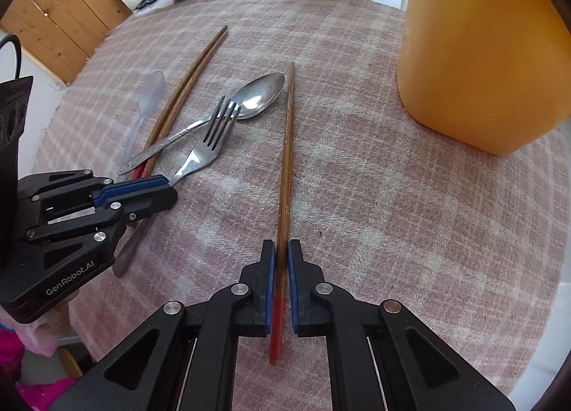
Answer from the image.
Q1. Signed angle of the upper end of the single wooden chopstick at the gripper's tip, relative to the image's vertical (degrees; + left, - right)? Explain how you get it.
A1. Ends: upper (292, 62); lower (275, 365)
Result: -3

